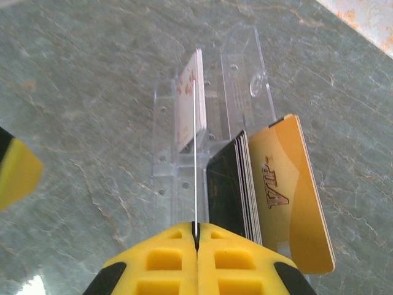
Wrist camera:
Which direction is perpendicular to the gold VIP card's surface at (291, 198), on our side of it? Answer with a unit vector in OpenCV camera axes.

[-0.81, -0.21, -0.55]

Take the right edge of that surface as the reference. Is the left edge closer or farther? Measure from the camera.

Farther

